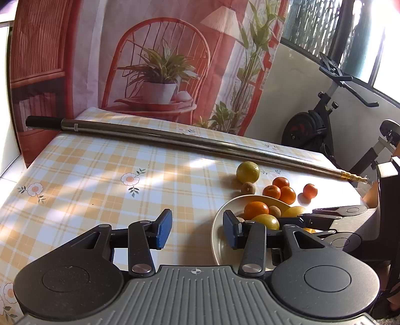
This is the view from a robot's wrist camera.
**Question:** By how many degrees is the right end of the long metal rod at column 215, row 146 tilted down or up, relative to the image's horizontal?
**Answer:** Down by 11°

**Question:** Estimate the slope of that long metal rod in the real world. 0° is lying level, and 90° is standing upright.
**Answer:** 0°

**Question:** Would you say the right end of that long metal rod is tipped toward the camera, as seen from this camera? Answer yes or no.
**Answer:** No

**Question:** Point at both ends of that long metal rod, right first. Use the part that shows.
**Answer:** column 366, row 182 and column 60, row 123

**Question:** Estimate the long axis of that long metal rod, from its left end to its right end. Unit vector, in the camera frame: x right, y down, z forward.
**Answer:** x=0.96, y=0.16, z=0.22

